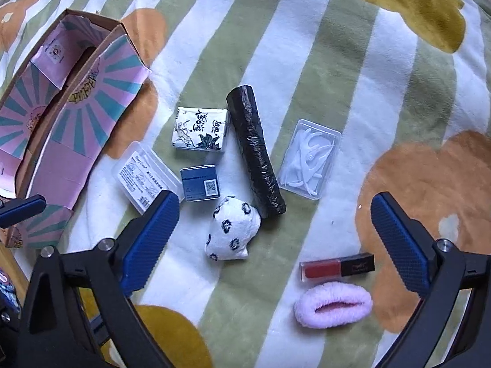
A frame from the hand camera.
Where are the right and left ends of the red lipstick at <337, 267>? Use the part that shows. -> <374, 261> and <300, 272>
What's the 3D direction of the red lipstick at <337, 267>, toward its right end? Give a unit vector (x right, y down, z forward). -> (0.98, -0.06, -0.20)
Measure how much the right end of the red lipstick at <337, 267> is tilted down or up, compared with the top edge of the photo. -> 8° up
